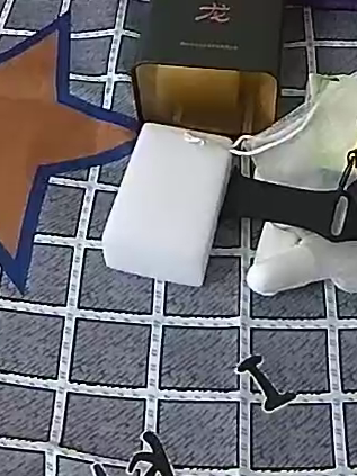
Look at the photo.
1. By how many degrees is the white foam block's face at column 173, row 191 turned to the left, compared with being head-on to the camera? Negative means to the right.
2
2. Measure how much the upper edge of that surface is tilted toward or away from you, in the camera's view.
away from me by 31°
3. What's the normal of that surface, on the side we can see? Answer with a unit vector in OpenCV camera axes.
x=-0.03, y=-0.45, z=-0.89
